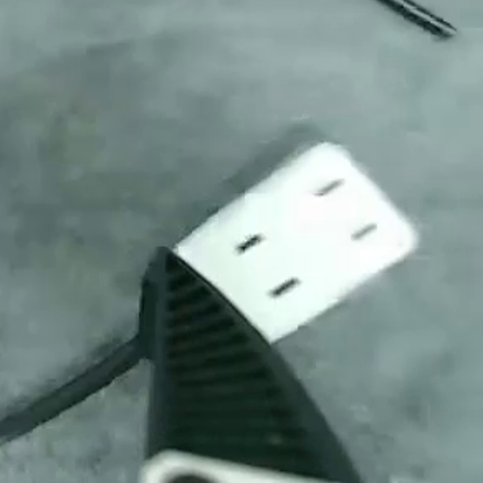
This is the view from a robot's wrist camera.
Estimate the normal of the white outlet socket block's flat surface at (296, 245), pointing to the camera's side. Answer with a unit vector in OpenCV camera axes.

(0.17, -0.07, -0.98)

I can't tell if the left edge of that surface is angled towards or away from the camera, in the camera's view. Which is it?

towards

